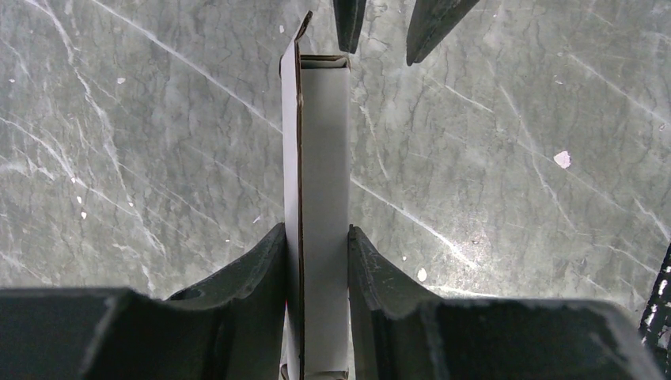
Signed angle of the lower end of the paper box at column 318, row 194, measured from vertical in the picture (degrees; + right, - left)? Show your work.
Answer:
Ends: lower column 320, row 378; upper column 317, row 12
Result: 0
